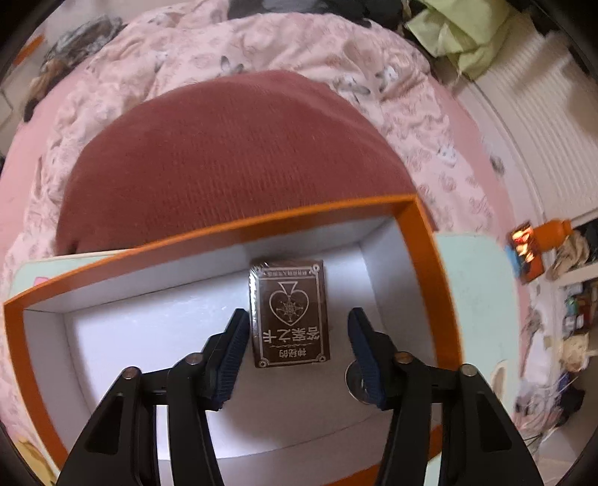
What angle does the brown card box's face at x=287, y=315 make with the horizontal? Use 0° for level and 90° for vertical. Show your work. Normal (right, down, forward): [0.21, -0.21, -0.96]
Up: [0.16, -0.29, -0.94]
Result: 5°
